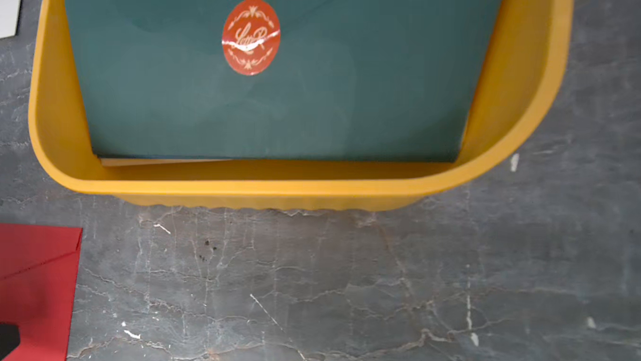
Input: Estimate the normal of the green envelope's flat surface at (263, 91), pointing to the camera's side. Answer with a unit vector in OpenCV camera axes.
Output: x=-0.03, y=0.17, z=-0.99
